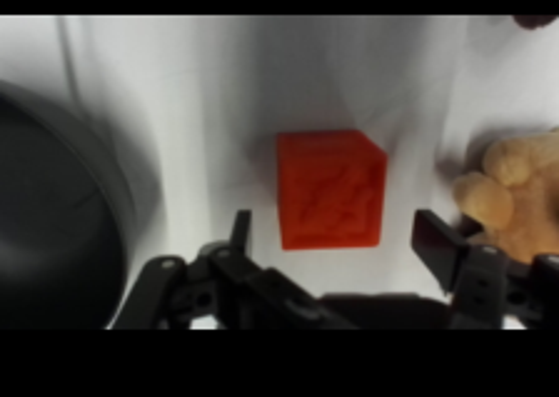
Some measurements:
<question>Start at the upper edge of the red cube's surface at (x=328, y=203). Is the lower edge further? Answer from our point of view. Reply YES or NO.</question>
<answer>YES</answer>
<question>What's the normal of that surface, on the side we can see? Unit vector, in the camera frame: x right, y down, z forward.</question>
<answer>(0.02, 0.41, -0.91)</answer>
